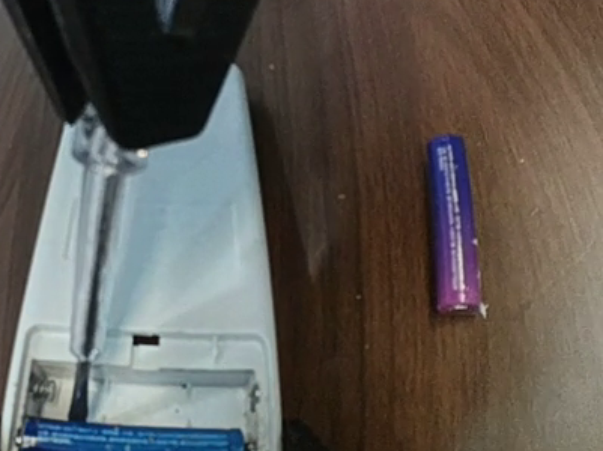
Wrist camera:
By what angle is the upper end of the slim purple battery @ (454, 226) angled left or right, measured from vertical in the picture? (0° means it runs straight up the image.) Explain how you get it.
Ends: upper (443, 135); lower (459, 318)
Result: left by 5°
